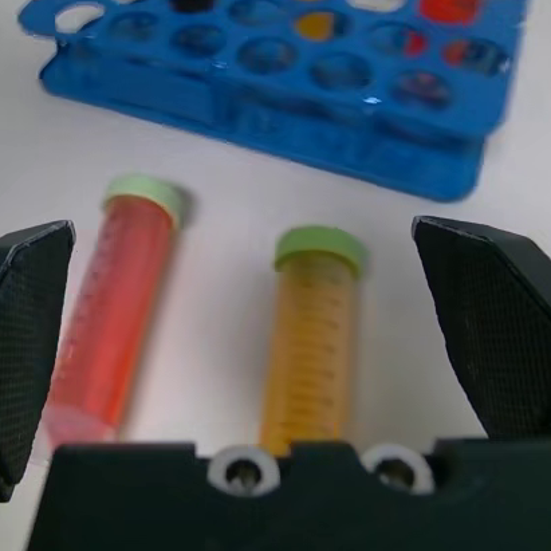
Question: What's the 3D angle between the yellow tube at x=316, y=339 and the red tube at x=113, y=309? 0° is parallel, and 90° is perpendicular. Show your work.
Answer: Ends: upper x=328, y=226; lower x=302, y=460
Axis, lower to upper (right, down, forward): [0.14, -0.89, 0.44]
Other ends: upper x=155, y=179; lower x=69, y=451
Other axis, lower to upper: [0.14, -0.88, 0.45]
Result: 1 deg

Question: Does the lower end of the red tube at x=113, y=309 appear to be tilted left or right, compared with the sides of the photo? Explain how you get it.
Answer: Ends: lower x=69, y=451; upper x=155, y=179
Result: Left

